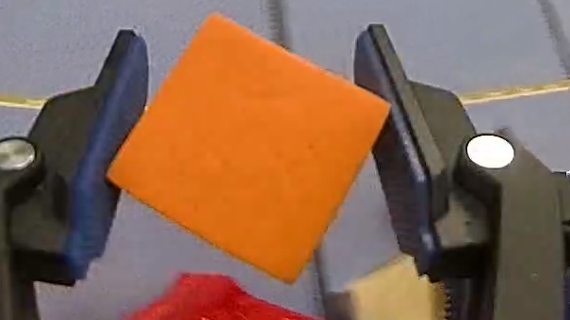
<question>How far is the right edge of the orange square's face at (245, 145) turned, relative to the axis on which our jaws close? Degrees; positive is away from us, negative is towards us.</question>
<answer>1</answer>
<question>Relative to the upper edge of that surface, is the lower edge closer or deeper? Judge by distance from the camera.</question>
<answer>Closer</answer>
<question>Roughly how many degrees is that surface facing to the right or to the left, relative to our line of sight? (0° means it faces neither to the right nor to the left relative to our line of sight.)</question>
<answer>1° right</answer>
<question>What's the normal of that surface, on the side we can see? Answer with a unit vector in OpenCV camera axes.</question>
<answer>[0.09, -0.12, -0.99]</answer>
